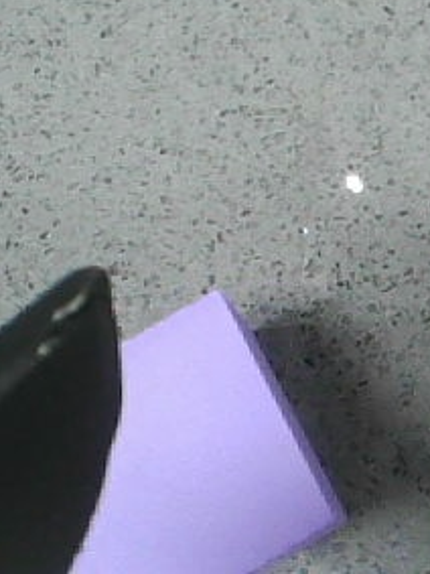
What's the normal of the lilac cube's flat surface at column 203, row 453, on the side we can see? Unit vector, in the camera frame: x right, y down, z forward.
(-0.17, -0.20, -0.97)
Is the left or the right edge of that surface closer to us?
the right edge
